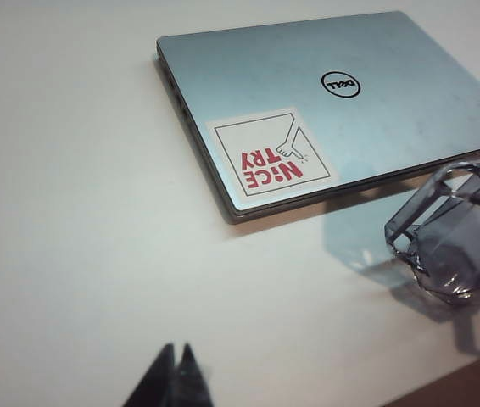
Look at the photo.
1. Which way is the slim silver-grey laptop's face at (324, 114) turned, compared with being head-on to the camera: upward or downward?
Up
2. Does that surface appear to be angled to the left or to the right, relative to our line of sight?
Right
